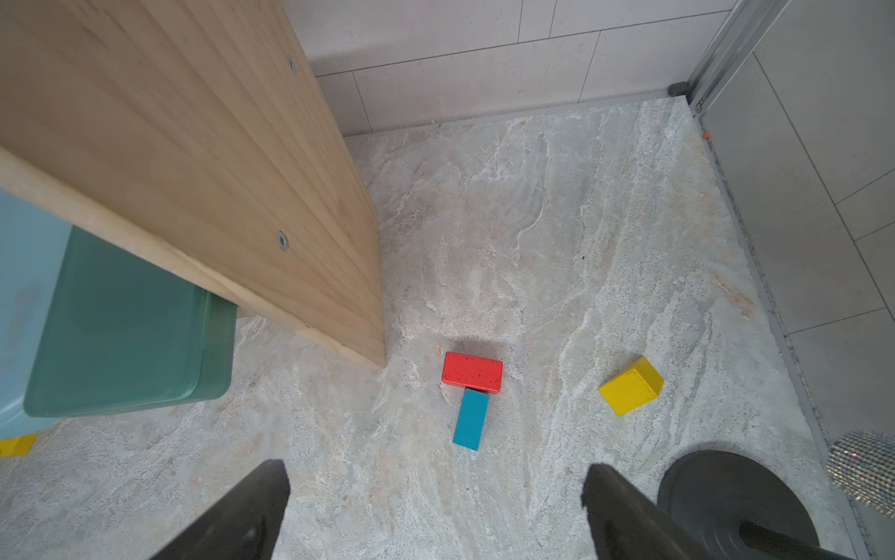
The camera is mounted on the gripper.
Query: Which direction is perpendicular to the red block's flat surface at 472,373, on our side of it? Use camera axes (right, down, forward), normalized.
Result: (-0.07, -0.38, -0.92)
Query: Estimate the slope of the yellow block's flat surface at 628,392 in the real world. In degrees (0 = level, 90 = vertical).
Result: 42 degrees.
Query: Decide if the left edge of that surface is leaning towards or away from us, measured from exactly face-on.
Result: Away from us.
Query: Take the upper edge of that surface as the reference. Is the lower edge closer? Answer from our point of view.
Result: No.
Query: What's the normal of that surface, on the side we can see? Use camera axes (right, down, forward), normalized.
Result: (-0.62, 0.10, -0.78)
